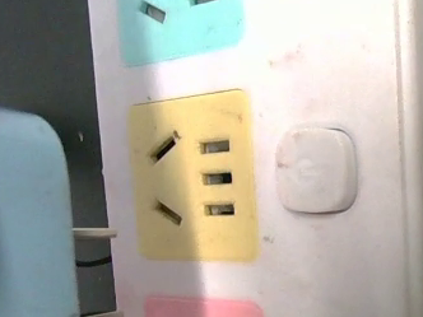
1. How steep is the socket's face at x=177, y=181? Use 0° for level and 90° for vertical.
2°
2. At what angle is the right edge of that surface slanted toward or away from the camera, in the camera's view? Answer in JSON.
{"direction": "toward", "degrees": 49}
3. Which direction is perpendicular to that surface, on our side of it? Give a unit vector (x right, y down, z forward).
(-0.71, -0.02, -0.70)
